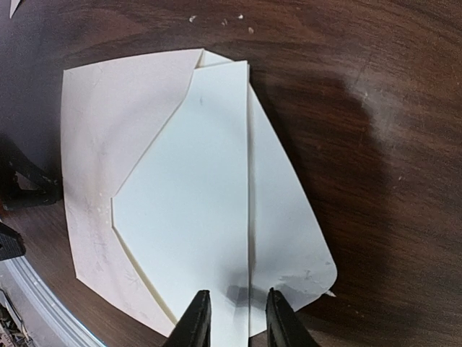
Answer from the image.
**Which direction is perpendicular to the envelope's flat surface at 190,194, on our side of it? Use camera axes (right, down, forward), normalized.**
x=-0.42, y=0.17, z=-0.89

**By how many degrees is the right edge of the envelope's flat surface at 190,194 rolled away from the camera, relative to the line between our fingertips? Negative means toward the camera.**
-24

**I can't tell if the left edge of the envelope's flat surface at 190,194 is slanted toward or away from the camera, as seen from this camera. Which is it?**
Away.

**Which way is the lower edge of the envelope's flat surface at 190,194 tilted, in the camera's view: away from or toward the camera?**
Away.

